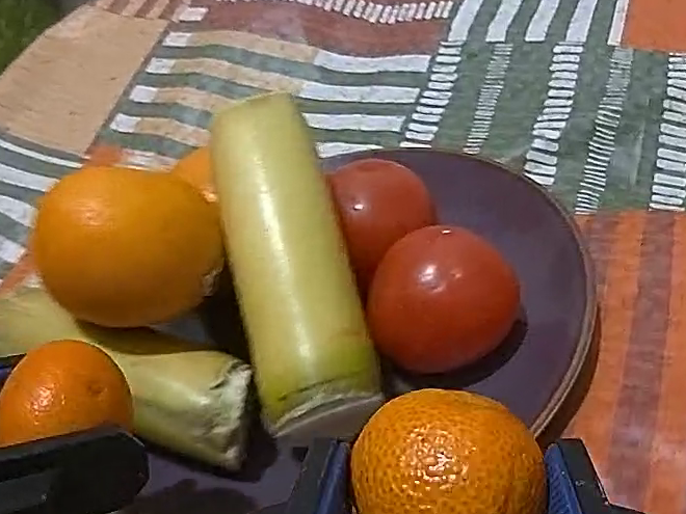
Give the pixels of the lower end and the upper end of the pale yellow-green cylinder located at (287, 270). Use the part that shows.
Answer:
(334, 441) and (248, 98)
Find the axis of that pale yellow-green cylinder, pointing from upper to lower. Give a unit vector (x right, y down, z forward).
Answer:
x=0.26, y=0.90, z=-0.36
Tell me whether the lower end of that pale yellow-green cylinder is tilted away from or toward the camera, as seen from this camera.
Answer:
toward the camera
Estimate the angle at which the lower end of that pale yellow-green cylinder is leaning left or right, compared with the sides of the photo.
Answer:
14° right
